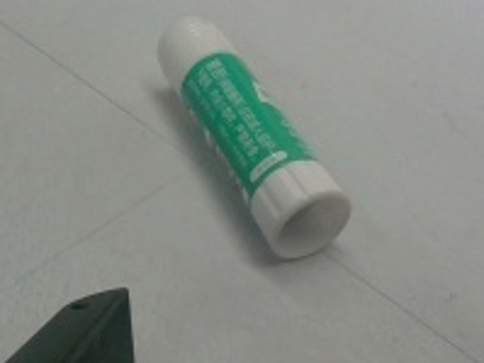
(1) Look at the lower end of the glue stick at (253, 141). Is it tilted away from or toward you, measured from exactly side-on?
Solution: toward
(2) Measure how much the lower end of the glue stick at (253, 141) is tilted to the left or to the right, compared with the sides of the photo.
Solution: 34° right
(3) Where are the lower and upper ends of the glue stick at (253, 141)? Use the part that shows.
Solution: (324, 246) and (173, 23)
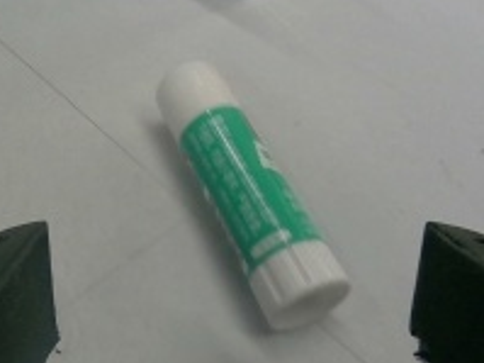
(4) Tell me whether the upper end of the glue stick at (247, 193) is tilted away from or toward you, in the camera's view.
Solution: away
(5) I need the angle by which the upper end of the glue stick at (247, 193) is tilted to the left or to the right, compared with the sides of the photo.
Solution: 29° left
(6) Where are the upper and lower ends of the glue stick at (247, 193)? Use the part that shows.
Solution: (177, 67) and (316, 321)
